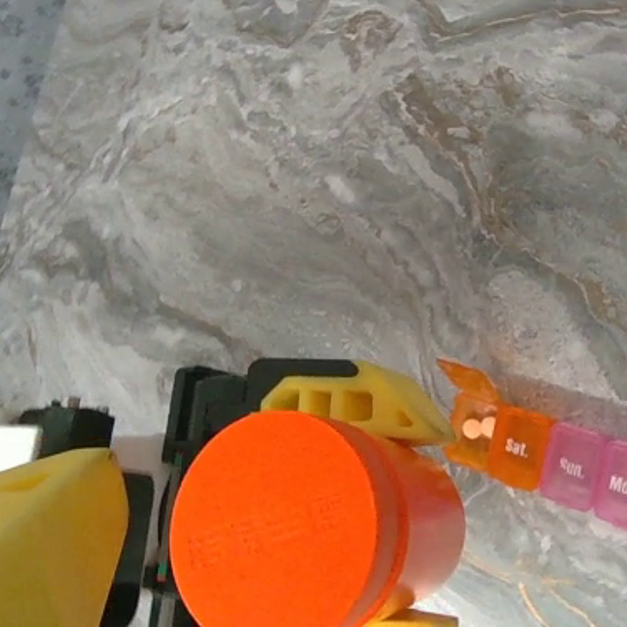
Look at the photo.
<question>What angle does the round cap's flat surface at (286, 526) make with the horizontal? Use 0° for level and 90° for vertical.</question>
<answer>21 degrees.</answer>
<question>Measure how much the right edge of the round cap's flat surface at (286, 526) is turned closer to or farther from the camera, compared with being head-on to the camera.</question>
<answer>19 degrees closer to the camera.</answer>
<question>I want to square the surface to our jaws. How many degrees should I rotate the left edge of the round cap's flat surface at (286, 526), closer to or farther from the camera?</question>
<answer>Turn it 11 degrees closer to the camera.</answer>
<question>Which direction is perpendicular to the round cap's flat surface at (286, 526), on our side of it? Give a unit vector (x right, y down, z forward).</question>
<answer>(-0.30, -0.27, -0.91)</answer>
